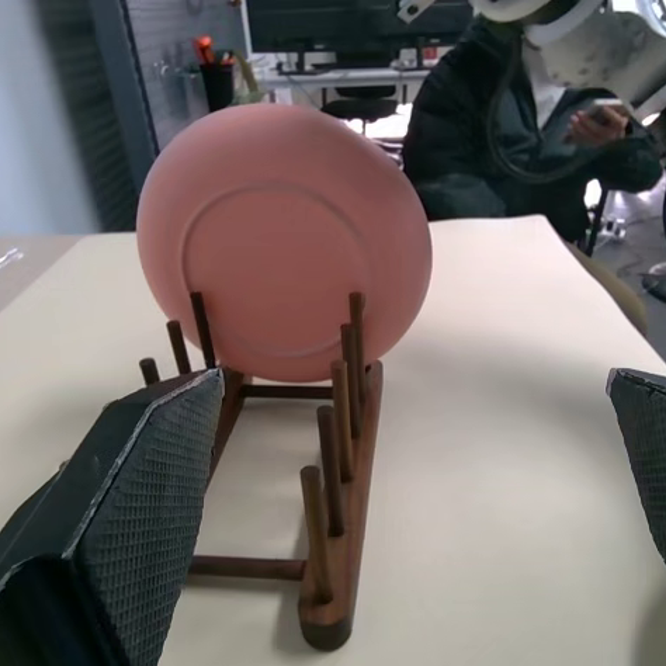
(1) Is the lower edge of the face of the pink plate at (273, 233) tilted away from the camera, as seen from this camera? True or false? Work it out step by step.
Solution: Normal (right, down, forward): [-0.12, 0.52, -0.85]
Result: true
